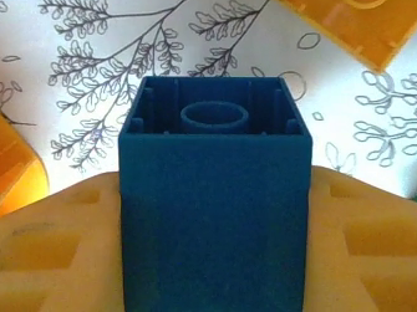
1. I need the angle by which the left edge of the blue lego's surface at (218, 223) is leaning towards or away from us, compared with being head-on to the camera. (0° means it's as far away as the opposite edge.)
0°
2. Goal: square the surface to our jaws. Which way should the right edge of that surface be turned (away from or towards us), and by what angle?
turn it away from us by 1°
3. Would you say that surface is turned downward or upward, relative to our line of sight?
down
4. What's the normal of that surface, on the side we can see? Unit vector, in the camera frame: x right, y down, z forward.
x=-0.01, y=0.38, z=-0.93
